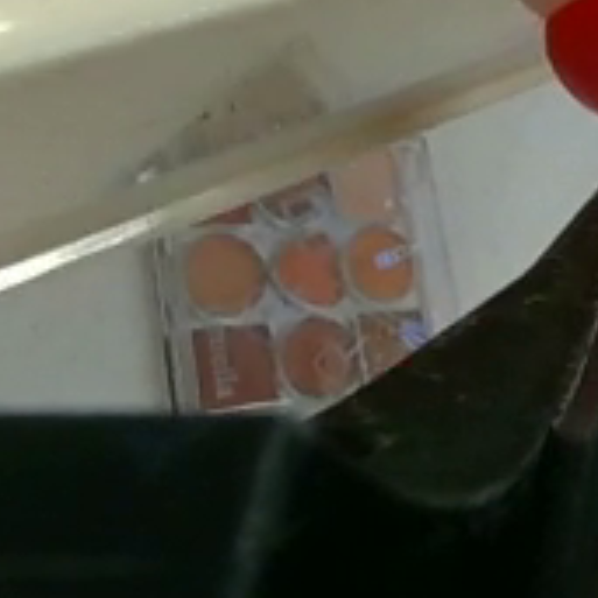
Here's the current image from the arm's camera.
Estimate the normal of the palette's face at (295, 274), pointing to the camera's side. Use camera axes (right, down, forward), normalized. [0.44, -0.25, -0.86]
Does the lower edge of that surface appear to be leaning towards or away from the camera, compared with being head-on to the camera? towards the camera
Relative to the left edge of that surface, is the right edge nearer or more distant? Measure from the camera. more distant
